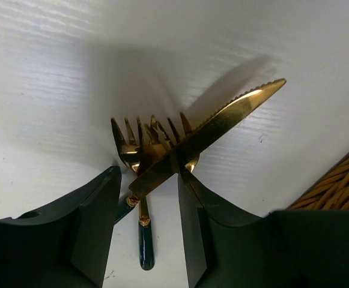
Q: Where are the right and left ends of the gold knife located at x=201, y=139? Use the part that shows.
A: x=281, y=75 and x=130, y=196
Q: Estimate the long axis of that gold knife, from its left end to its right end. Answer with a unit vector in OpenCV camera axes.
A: (0.72, -0.61, -0.34)
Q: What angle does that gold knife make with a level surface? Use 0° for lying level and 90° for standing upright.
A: 4 degrees
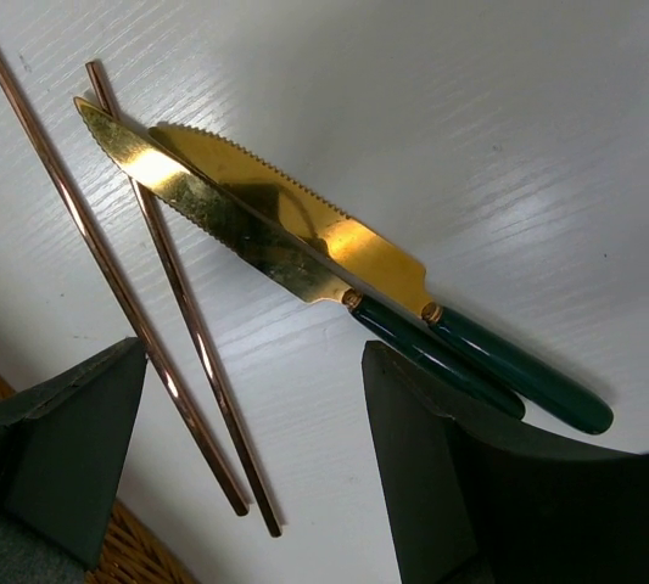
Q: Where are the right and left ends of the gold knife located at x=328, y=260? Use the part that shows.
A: x=602, y=434 and x=76, y=102
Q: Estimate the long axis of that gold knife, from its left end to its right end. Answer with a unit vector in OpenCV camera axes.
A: (0.83, 0.52, 0.22)
